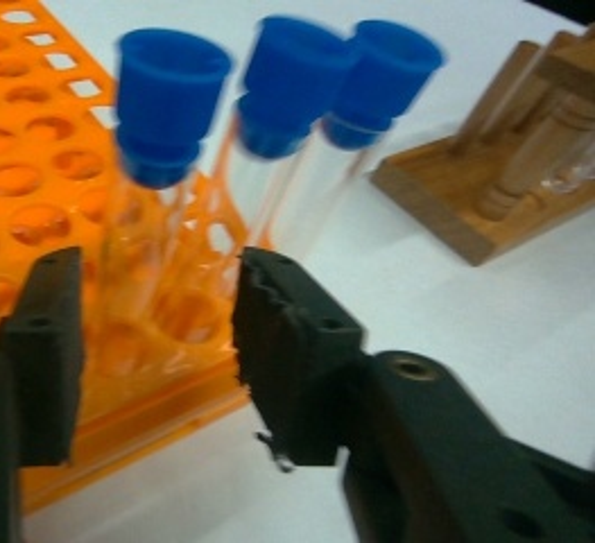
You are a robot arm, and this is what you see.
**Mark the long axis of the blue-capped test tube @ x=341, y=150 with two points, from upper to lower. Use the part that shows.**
x=416, y=30 and x=279, y=249

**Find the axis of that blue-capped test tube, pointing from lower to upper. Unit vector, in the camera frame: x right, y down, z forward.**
[0.38, -0.55, -0.74]

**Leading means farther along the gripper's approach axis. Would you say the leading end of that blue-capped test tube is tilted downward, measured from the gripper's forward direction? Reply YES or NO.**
YES

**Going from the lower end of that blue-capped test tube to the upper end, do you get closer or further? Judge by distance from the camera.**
closer

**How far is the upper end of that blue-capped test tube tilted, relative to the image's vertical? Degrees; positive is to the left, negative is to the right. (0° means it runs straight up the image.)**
-32

